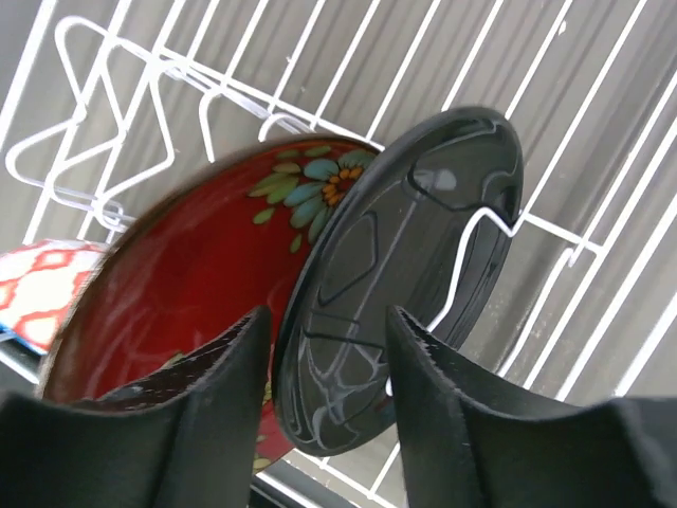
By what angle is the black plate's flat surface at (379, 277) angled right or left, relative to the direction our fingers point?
right by 42 deg
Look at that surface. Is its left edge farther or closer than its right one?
closer
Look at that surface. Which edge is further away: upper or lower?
the lower edge
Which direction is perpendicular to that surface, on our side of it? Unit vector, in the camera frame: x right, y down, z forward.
x=0.65, y=0.37, z=-0.66
